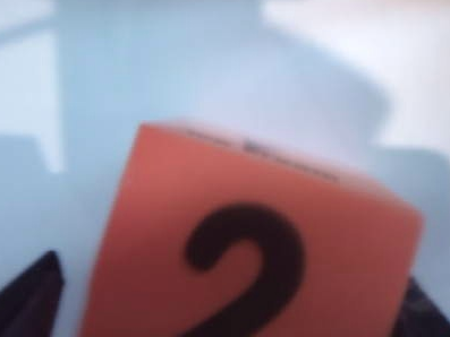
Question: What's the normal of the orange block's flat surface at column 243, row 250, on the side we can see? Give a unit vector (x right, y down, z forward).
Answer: x=-0.12, y=0.25, z=-0.96

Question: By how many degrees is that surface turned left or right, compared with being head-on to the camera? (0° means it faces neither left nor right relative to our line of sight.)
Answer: left by 5°

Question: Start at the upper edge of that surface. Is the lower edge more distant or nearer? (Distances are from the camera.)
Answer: more distant

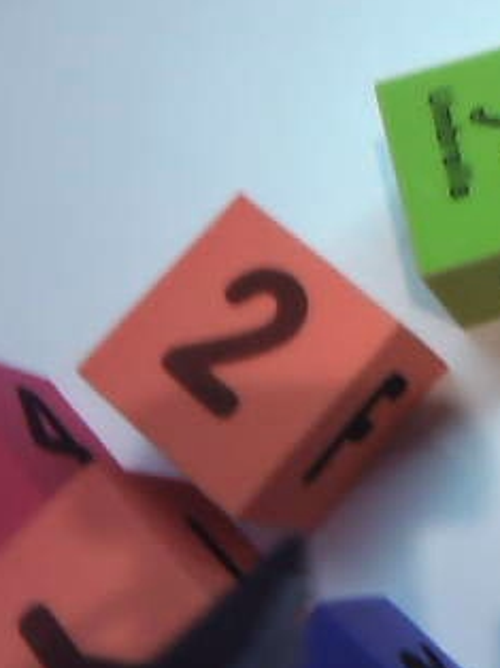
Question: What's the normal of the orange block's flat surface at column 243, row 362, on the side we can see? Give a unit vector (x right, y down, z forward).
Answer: x=-0.37, y=-0.22, z=-0.90

